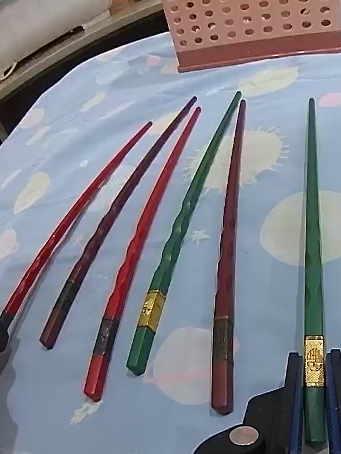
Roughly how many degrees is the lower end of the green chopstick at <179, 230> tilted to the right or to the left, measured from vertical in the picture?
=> 21° to the left
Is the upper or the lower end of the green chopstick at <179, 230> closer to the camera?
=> the lower end
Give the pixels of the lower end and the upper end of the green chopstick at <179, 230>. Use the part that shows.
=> <134, 374> and <240, 91>
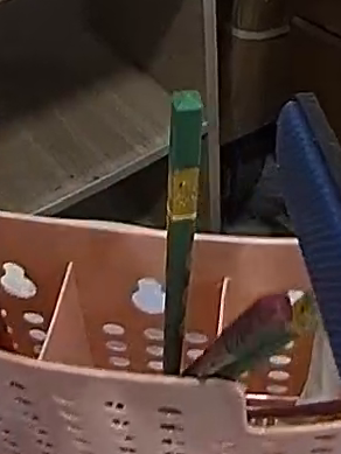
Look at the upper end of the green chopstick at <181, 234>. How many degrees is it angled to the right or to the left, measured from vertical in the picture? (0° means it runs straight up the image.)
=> 4° to the right
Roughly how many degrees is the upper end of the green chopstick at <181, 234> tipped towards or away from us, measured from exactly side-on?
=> 52° towards us
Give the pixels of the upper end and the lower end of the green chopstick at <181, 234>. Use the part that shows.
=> <190, 91> and <169, 375>
